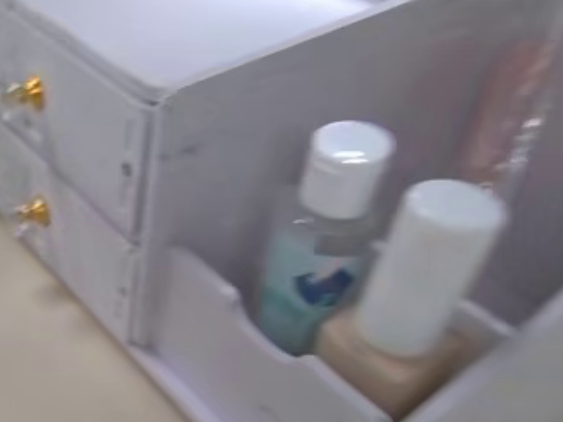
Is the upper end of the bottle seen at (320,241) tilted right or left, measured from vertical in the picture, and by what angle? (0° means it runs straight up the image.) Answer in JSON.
{"direction": "right", "degrees": 19}
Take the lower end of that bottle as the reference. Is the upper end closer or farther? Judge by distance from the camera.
Closer.
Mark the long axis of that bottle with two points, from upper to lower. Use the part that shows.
(361,121) and (282,350)
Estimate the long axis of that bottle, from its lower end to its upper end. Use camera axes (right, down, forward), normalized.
[0.23, -0.88, -0.41]
